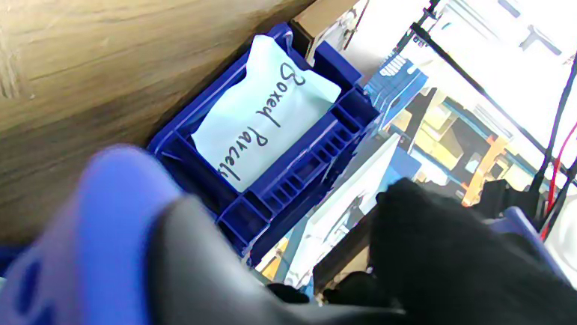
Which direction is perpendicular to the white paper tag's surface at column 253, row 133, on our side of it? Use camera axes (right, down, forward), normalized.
(0.15, -0.33, -0.93)
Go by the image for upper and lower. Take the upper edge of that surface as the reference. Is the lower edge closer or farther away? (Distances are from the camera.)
Closer
